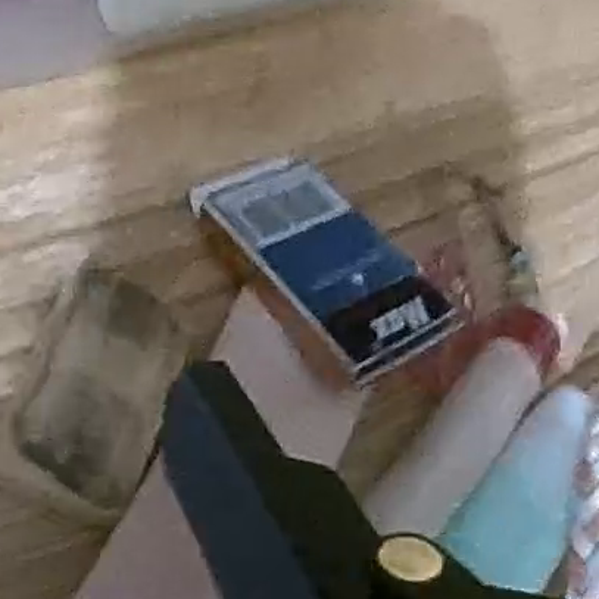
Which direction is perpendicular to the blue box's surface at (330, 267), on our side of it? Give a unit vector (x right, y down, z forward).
x=0.23, y=-0.65, z=-0.73
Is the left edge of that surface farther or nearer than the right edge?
nearer
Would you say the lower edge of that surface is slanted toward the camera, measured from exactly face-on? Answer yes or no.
yes
